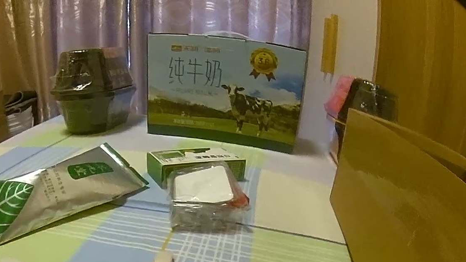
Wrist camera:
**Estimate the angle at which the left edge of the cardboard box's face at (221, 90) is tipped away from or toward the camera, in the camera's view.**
5° away

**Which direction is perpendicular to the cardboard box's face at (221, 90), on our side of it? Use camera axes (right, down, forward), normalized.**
x=-0.06, y=0.22, z=-0.97

